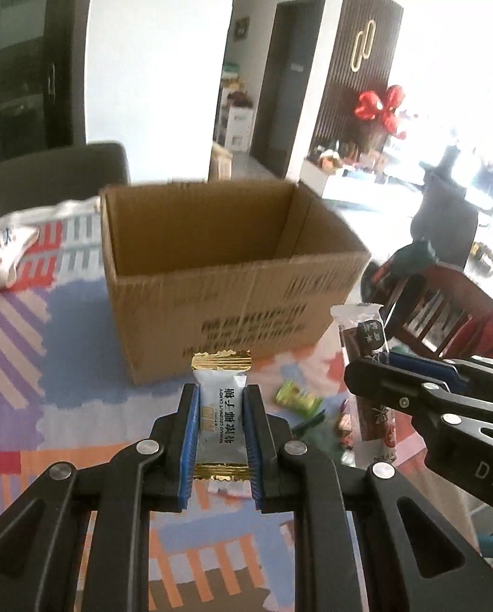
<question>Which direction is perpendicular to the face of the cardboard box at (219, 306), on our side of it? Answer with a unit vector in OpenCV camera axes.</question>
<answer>[0.37, 0.74, -0.56]</answer>
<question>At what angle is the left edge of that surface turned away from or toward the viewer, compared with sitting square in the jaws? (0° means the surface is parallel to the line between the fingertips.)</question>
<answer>18° toward.</answer>
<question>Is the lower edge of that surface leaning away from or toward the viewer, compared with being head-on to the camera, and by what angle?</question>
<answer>51° away.</answer>
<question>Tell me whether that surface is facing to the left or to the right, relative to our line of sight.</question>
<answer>Right.</answer>
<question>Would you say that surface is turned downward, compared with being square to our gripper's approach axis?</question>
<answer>Yes.</answer>
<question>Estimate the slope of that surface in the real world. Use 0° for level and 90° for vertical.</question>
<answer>88°.</answer>
